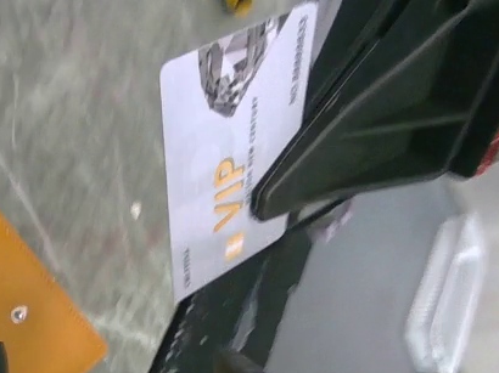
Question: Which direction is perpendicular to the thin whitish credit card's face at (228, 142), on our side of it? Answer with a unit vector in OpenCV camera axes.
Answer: [0.71, 0.42, -0.56]

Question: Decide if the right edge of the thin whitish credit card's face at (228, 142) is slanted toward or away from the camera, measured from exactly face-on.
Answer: away

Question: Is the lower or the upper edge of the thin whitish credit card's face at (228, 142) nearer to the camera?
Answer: upper

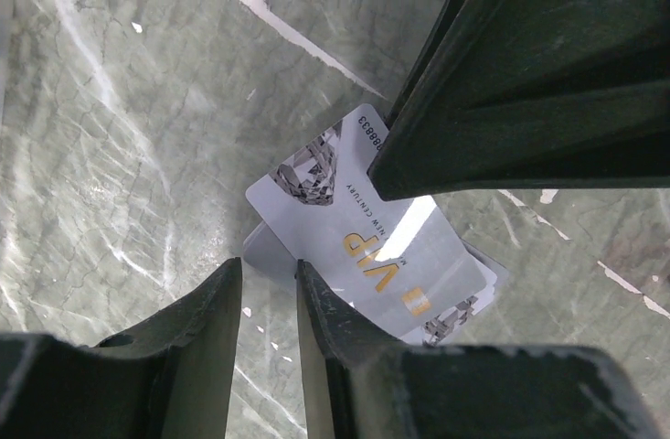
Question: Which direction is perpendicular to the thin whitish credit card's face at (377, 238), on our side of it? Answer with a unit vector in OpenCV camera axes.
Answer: [0.12, 0.29, -0.95]

